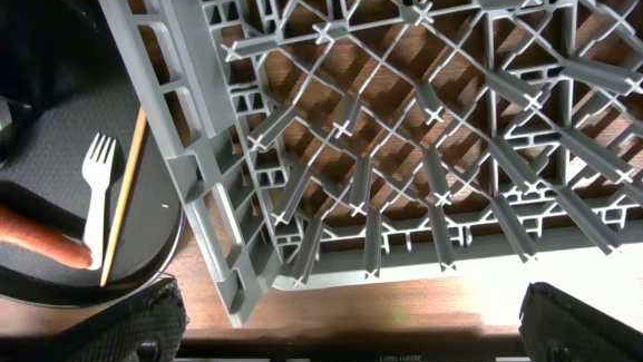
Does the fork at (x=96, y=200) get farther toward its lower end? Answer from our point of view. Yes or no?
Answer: Yes.
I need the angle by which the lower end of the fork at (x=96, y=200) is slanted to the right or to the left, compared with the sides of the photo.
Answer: Left by 3 deg.
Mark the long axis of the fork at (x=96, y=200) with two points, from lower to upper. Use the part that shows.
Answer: (x=93, y=269) and (x=100, y=133)
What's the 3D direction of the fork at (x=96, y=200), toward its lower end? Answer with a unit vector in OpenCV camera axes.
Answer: (-0.30, 0.83, 0.48)
